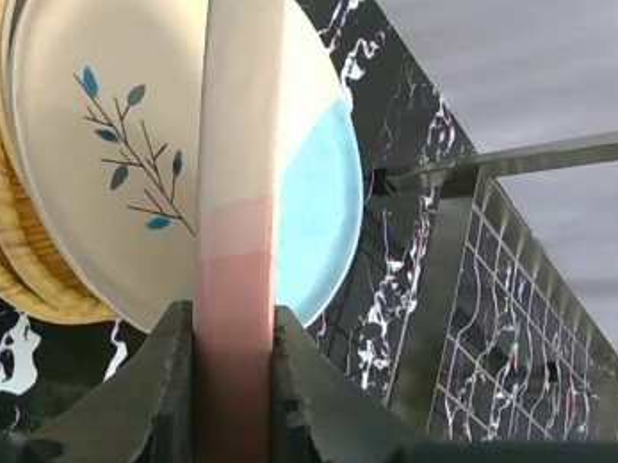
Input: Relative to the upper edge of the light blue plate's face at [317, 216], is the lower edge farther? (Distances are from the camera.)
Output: no
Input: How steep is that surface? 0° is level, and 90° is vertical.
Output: 4°
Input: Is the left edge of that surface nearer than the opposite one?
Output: yes
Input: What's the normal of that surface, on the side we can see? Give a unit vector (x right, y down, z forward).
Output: (0.76, -0.18, -0.62)
